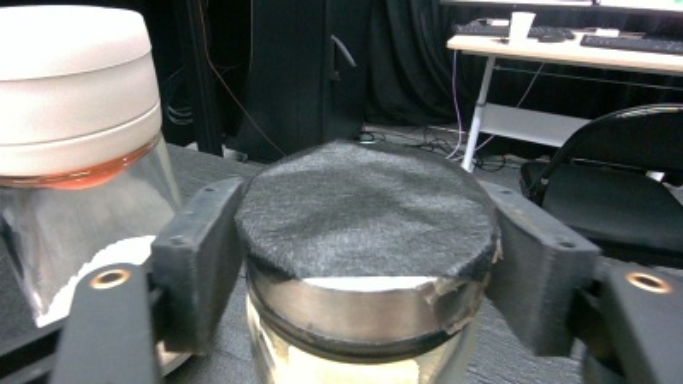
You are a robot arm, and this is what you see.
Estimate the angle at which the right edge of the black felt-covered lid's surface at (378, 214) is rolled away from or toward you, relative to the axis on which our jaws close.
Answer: 5 degrees toward me
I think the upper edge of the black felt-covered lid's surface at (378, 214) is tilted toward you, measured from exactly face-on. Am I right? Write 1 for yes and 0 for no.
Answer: 0
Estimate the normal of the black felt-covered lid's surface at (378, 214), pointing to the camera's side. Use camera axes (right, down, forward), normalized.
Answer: (-0.05, -0.79, -0.61)
